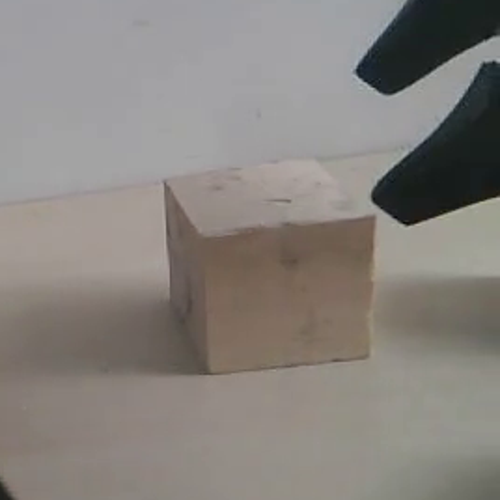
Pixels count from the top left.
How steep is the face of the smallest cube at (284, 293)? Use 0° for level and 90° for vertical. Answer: 86 degrees
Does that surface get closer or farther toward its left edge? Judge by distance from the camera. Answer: closer
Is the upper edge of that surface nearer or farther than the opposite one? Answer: nearer
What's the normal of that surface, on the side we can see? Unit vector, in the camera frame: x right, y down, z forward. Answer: x=0.22, y=0.51, z=-0.83
